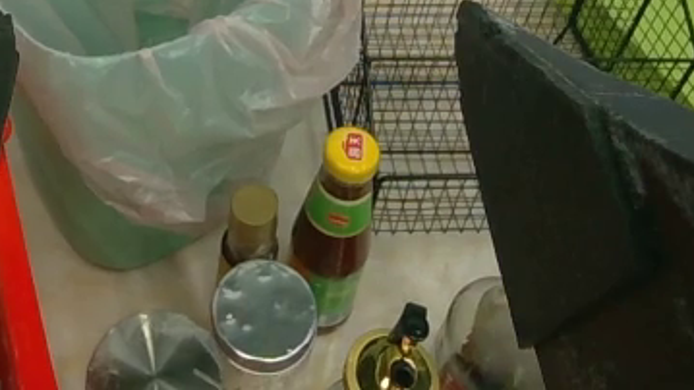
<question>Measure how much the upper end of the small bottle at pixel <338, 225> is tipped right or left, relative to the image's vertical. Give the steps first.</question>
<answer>Ends: upper <351, 127>; lower <324, 331>
Result: 7 degrees right</answer>
